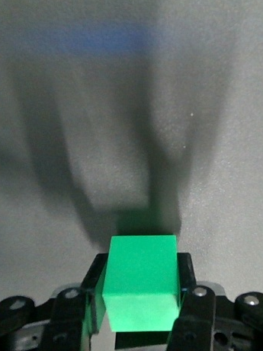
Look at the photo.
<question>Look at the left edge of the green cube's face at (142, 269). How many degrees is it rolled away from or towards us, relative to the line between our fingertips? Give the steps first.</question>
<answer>Normal (right, down, forward): [-0.11, -0.82, -0.56]
Line between the fingertips: [0.99, -0.02, -0.11]
Result: Away by 2°</answer>
